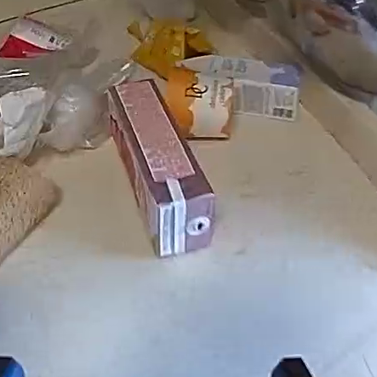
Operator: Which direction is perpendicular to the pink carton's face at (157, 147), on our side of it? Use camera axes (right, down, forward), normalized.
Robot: x=-0.01, y=-0.70, z=-0.72
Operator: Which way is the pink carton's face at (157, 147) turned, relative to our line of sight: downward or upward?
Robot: Up.
